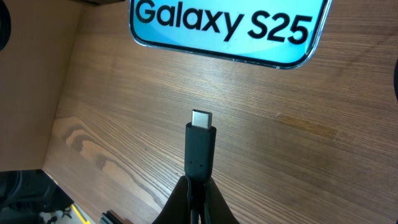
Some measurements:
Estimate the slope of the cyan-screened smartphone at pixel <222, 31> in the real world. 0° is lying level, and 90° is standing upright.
17°
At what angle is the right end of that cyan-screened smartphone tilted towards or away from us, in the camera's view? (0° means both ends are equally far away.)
towards us by 13°
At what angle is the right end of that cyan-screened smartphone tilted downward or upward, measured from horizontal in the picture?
downward by 6°
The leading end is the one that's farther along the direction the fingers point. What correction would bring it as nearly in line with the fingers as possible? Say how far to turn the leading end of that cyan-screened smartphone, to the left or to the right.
turn it to the right by 72°
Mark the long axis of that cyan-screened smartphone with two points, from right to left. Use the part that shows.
<320, 41> and <130, 23>
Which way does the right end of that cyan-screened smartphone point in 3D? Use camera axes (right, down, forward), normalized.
x=0.95, y=0.19, z=-0.24
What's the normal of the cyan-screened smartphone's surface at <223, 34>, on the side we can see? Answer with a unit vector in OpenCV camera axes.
x=-0.29, y=0.24, z=-0.93
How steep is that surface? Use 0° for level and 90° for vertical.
24°
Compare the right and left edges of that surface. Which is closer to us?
the right edge
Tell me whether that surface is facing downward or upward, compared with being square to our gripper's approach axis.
upward
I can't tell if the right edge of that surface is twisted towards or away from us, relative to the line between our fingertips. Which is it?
towards us
